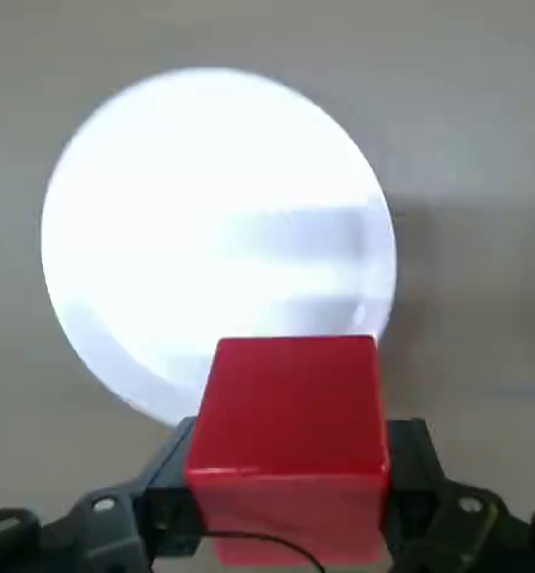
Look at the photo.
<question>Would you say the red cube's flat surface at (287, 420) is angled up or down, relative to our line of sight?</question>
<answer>up</answer>
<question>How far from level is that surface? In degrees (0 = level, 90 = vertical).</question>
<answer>67°</answer>
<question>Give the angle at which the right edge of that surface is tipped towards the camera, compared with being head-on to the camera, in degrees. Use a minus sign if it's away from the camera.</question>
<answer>6</answer>
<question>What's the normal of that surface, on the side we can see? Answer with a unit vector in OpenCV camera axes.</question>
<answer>x=-0.09, y=-0.84, z=-0.53</answer>
